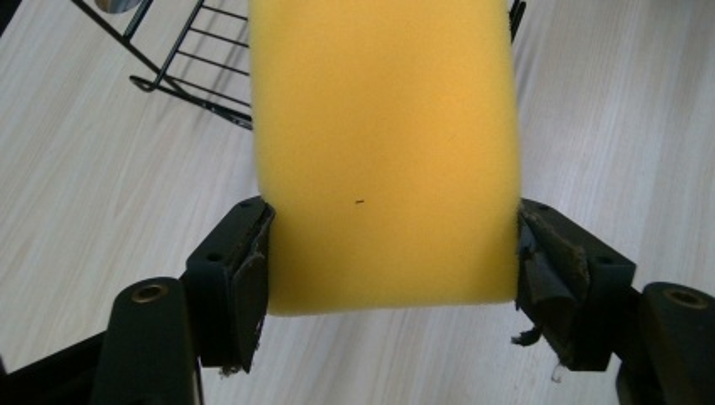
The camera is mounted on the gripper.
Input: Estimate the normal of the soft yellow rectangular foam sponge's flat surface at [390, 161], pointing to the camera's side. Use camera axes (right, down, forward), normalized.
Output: (-0.05, 0.01, -1.00)
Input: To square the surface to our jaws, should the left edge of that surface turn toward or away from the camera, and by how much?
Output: Turn it 3° toward the camera
